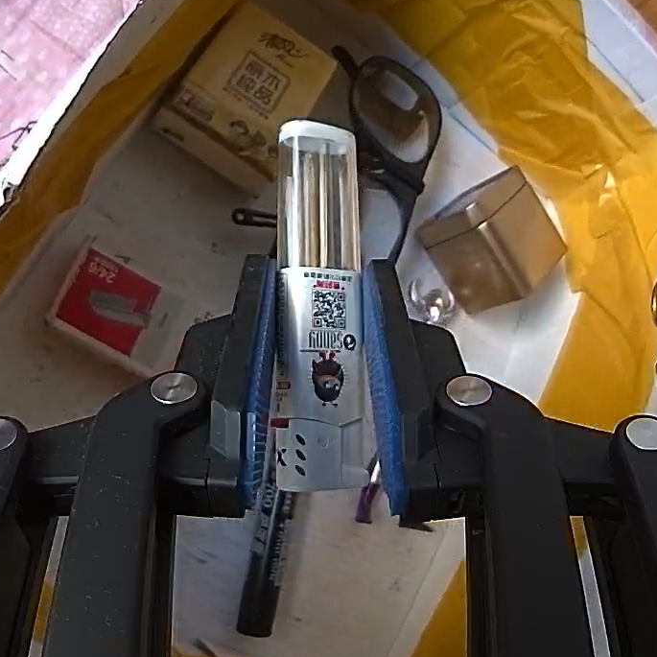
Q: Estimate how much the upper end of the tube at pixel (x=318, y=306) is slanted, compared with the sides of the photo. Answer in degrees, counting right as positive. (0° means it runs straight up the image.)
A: -1
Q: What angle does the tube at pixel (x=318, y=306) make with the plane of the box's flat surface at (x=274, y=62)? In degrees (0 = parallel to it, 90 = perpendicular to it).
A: 2 degrees
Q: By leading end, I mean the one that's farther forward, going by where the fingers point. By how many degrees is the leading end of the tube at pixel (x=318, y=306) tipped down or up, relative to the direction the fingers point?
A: 45 degrees up
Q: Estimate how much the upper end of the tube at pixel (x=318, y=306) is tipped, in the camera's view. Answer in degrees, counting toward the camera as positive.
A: -13
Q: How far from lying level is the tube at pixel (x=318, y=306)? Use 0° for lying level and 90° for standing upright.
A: 2 degrees
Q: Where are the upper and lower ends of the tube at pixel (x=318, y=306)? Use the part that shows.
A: (x=315, y=119) and (x=322, y=491)
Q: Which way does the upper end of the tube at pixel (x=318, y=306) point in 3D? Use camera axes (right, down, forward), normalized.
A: (-0.02, -0.99, 0.16)
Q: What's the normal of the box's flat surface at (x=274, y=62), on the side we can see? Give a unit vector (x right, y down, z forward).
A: (0.48, -0.12, -0.87)
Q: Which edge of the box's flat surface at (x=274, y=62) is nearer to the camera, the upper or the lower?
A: lower
